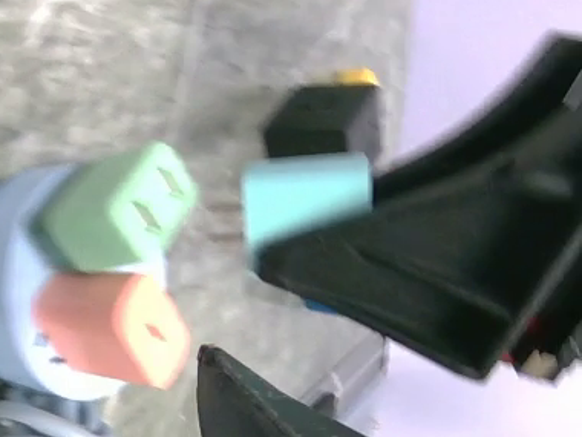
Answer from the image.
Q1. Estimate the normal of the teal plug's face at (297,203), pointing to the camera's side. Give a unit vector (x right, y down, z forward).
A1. (-0.02, 0.04, -1.00)

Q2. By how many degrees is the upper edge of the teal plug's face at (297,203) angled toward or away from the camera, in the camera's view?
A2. toward by 1°

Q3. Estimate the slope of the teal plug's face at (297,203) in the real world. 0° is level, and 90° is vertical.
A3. 68°

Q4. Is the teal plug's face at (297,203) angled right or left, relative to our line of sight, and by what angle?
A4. left by 1°

